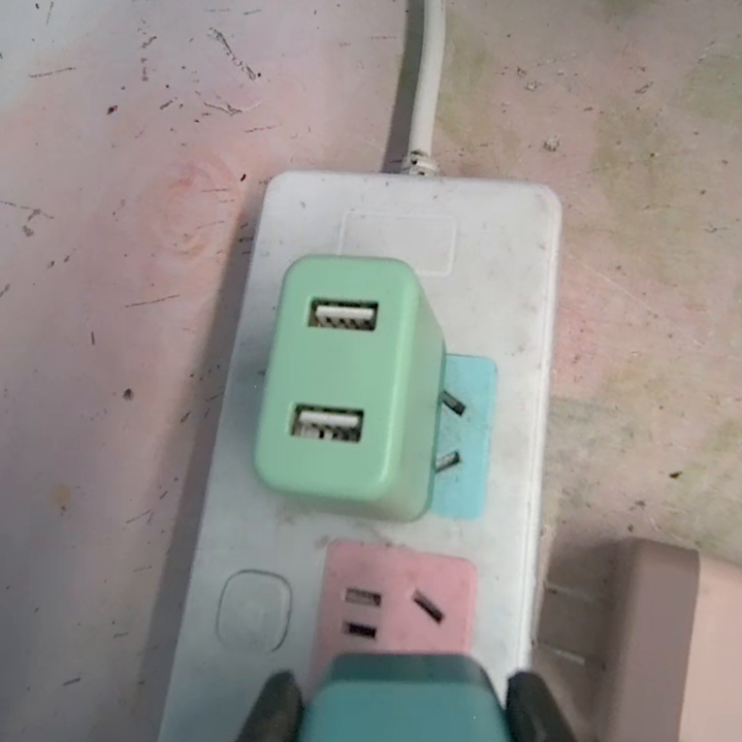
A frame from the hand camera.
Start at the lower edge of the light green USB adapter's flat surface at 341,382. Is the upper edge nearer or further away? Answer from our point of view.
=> Further away.
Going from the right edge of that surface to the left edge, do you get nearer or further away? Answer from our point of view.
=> Further away.
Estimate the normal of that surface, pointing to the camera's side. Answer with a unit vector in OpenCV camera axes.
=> [-0.18, -0.24, -0.95]
